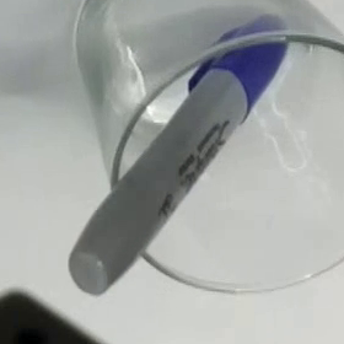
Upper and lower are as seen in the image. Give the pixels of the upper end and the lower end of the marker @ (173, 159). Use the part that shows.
(268, 31) and (78, 286)
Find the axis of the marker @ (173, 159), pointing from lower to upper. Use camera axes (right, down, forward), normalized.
(0.47, -0.63, 0.62)
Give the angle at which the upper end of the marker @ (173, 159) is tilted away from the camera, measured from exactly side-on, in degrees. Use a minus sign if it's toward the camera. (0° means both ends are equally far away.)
40
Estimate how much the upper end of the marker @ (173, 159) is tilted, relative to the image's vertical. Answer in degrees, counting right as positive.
37
